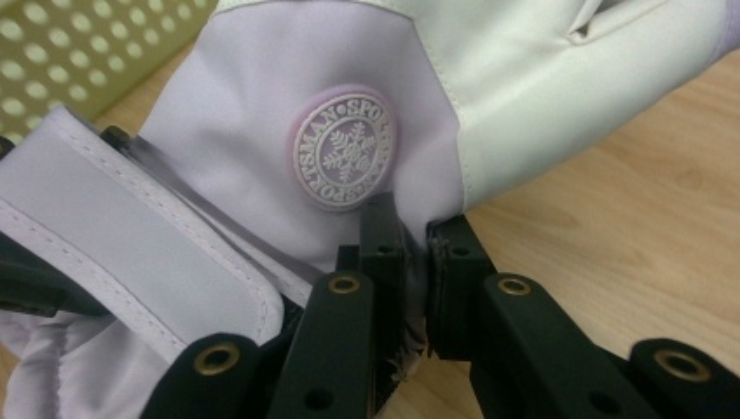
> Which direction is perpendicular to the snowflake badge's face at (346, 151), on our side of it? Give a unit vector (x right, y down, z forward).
x=0.25, y=0.48, z=-0.84
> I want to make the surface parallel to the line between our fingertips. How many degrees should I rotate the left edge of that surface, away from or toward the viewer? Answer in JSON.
{"turn": "away", "degrees": 14}
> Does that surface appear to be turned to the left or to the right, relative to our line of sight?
right
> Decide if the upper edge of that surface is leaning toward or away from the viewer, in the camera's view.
toward
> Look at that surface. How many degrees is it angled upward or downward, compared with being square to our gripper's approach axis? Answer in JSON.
{"direction": "down", "degrees": 12}
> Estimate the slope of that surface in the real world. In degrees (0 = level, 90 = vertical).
59°
